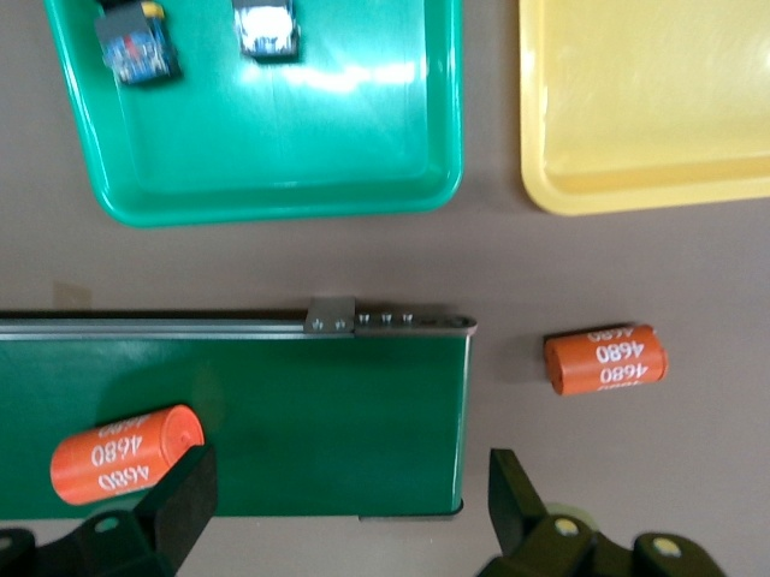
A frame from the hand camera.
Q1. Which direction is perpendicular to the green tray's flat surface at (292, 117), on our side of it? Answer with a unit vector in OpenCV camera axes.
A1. x=0.01, y=0.31, z=-0.95

